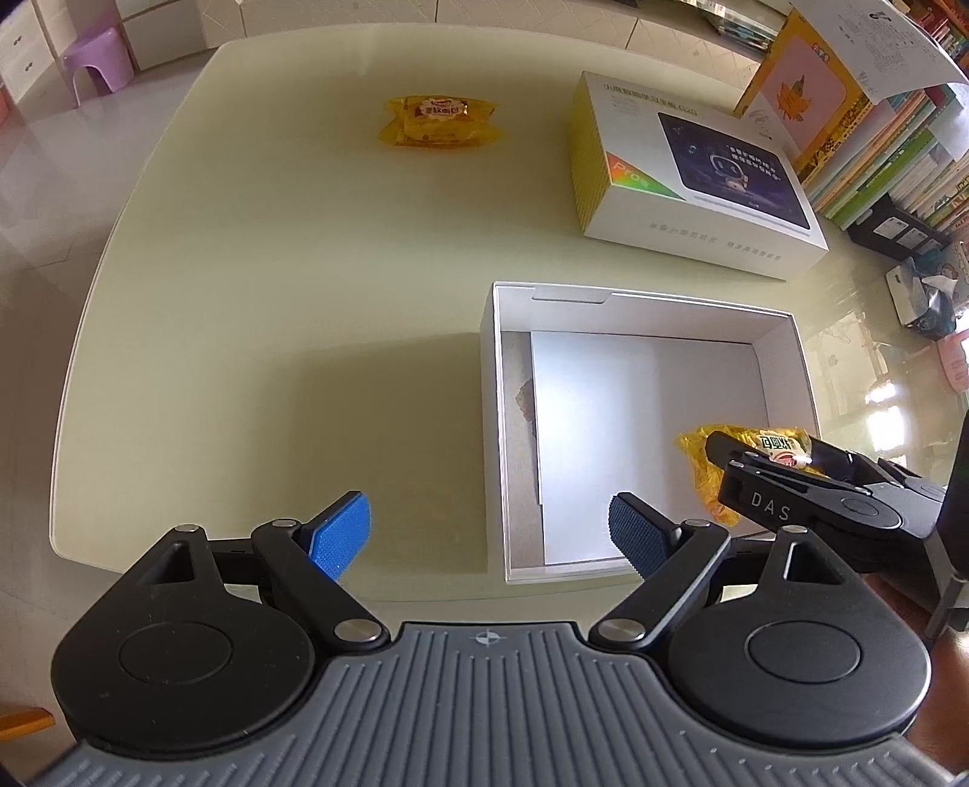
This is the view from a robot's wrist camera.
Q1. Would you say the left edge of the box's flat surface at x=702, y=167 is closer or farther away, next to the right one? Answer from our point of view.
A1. Closer.

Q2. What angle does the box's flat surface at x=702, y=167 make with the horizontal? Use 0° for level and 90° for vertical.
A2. 0 degrees.

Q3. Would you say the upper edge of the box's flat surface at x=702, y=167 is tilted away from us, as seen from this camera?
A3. Yes.

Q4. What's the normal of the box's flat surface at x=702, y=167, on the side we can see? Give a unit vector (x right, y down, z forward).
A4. [0.13, -0.30, -0.95]

